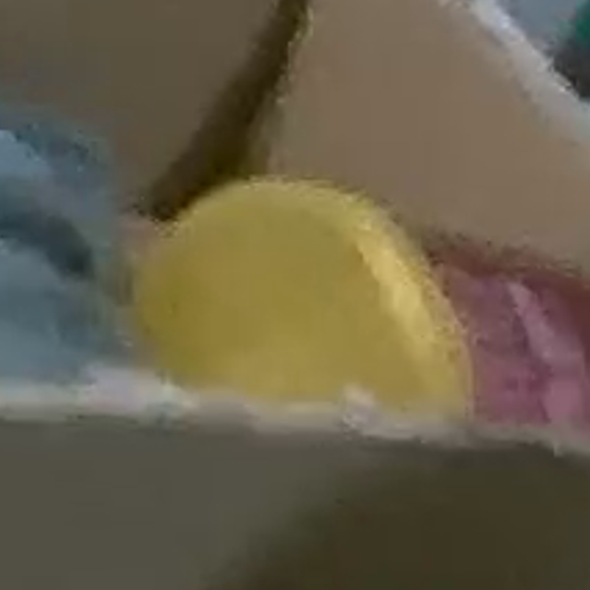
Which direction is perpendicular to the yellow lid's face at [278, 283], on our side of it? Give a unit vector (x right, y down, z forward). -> (-0.62, -0.11, -0.78)
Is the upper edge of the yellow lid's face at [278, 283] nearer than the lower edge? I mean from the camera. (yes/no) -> no
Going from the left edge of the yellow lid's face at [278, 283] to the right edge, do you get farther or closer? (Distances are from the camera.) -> closer
